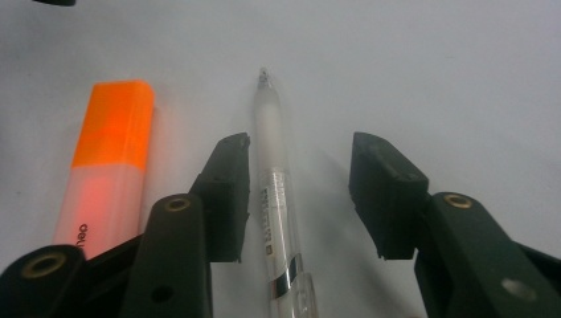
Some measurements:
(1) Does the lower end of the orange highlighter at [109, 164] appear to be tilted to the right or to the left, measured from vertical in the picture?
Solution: To the left
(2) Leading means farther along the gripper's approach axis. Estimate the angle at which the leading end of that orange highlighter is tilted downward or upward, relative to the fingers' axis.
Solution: Upward by 45 deg
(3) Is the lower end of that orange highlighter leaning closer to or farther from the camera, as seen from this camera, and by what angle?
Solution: Closer to the camera by 28 deg
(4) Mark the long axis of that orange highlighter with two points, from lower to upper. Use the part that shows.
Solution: [95, 257] and [123, 75]
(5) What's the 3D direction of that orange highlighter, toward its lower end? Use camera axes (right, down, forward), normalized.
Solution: x=0.13, y=0.89, z=-0.44
